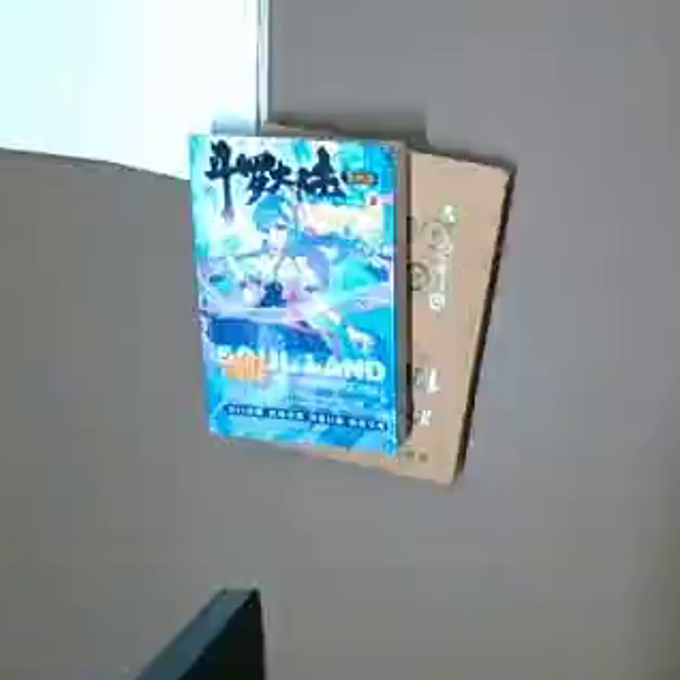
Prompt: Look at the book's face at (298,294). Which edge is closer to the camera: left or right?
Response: Right.

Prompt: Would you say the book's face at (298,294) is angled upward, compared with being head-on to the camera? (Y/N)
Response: N

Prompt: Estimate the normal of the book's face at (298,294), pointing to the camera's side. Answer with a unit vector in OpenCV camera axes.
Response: x=-0.41, y=0.26, z=-0.87

